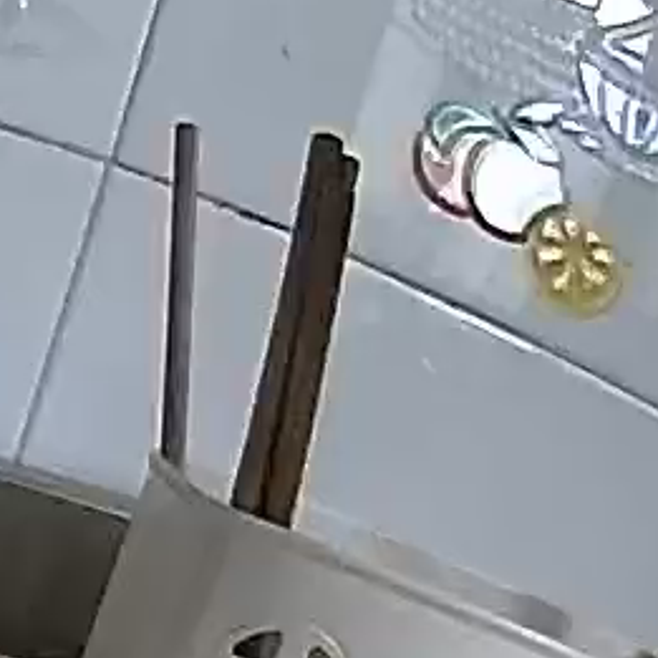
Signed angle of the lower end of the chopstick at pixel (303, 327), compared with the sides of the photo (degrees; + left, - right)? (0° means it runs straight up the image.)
12

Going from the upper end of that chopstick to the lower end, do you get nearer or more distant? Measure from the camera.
more distant

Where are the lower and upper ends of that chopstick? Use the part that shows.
(260, 519) and (339, 136)

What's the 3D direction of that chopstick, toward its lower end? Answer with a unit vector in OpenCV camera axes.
[-0.23, 0.90, 0.37]

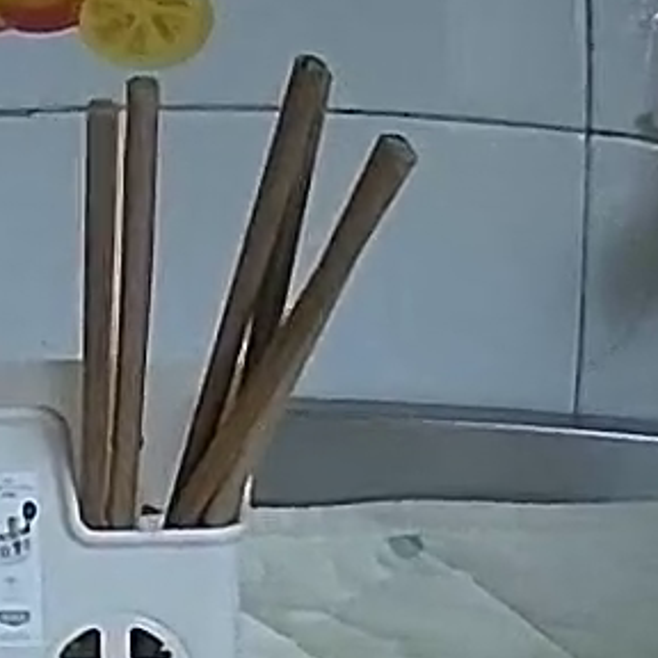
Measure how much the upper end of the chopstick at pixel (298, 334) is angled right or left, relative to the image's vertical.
right by 28°

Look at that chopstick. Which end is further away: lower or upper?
the lower end

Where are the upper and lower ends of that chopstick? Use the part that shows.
(404, 138) and (191, 532)

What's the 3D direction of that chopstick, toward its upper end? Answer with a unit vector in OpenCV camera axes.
[0.43, -0.76, -0.49]

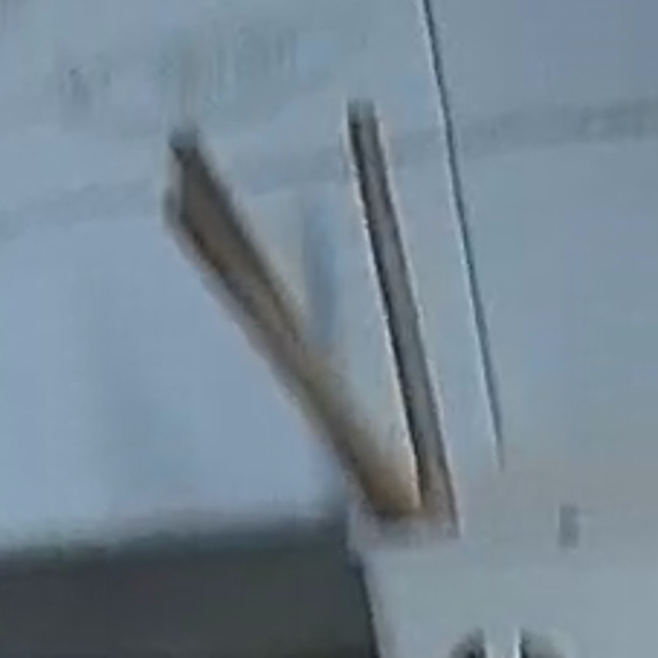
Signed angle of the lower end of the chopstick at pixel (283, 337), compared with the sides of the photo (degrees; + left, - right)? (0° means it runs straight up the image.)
-33

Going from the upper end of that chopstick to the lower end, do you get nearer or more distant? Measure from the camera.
more distant

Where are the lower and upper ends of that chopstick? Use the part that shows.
(406, 529) and (159, 148)

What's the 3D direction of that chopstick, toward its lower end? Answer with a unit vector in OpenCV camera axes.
[0.51, 0.82, 0.24]

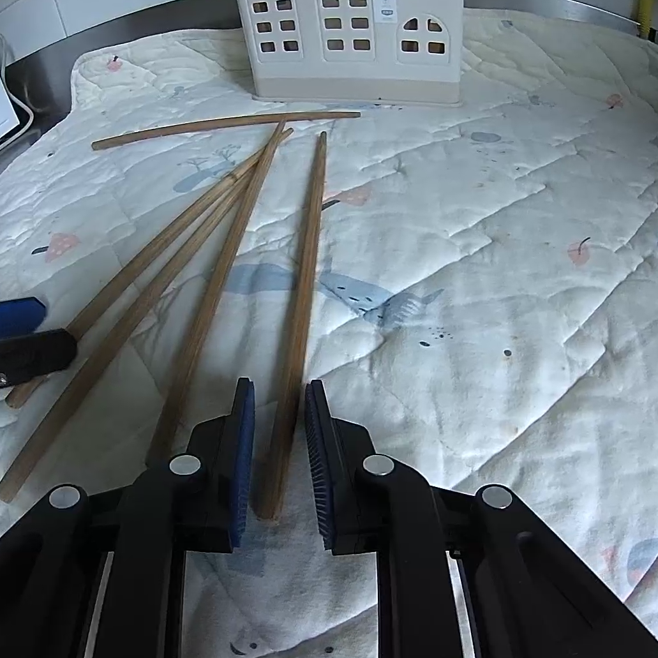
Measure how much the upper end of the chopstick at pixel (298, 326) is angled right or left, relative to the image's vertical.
right by 8°

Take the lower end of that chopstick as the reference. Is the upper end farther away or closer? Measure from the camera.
farther away

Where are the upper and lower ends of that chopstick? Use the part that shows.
(322, 132) and (269, 520)

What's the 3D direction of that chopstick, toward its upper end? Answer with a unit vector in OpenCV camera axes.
[0.06, -0.80, 0.60]

